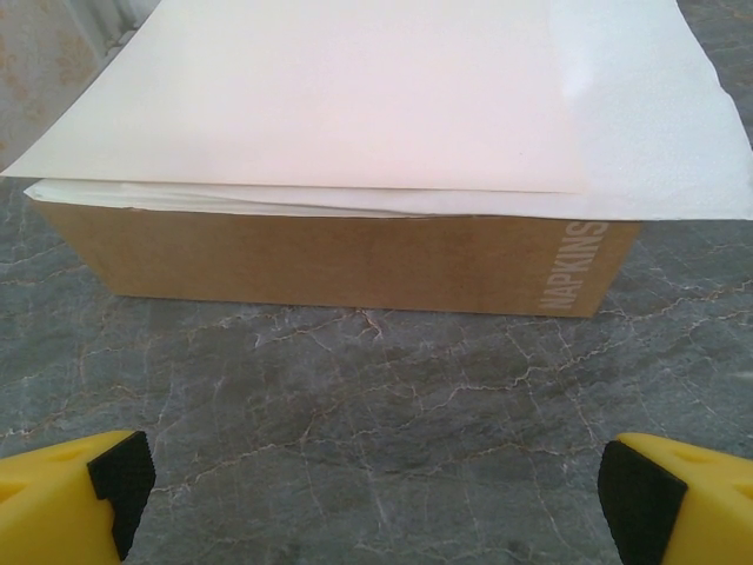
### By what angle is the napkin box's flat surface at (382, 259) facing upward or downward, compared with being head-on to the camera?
Down by 52°.

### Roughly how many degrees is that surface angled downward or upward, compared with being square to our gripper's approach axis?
Down by 29°.

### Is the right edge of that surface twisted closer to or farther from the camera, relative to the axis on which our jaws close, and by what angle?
Closer by 5°.

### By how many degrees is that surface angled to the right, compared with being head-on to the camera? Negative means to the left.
-8

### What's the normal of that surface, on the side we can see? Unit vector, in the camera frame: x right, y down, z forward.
(-0.09, 0.82, -0.57)

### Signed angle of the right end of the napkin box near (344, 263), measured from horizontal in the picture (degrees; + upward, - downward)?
-2

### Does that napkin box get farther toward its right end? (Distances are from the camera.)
Nope.

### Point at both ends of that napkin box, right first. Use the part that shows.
(637, 272) and (29, 254)

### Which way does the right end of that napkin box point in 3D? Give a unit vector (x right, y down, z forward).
(0.99, 0.03, -0.12)

